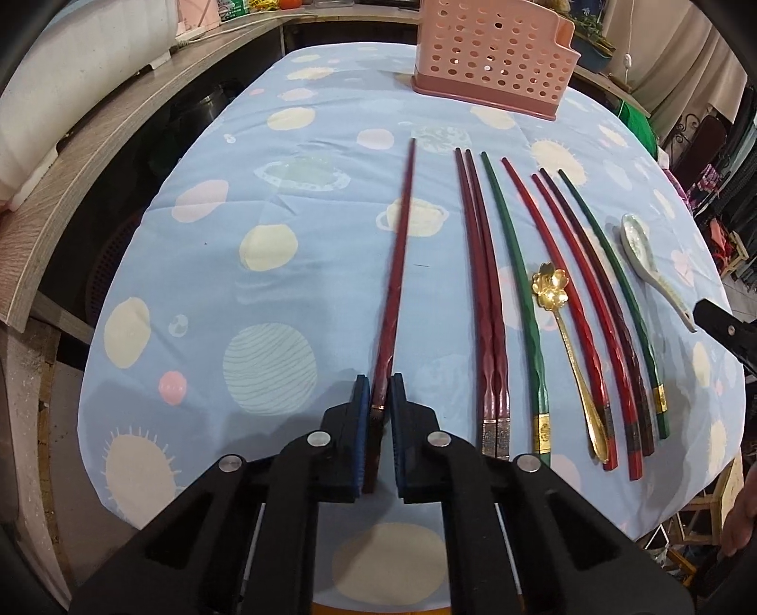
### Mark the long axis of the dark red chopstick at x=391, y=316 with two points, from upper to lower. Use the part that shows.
x=413, y=138 and x=365, y=492

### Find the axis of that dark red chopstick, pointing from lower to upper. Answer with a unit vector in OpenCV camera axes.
[0.14, -0.90, 0.42]

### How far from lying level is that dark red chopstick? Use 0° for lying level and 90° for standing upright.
0°

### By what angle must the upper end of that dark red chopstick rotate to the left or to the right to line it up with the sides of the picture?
Turn it left by 8°

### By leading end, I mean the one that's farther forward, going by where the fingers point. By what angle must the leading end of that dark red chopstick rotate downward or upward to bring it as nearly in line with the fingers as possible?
Turn it down by 50°

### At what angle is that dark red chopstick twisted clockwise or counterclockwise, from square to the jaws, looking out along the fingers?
CW by 10°

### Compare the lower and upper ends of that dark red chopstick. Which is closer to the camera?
Lower

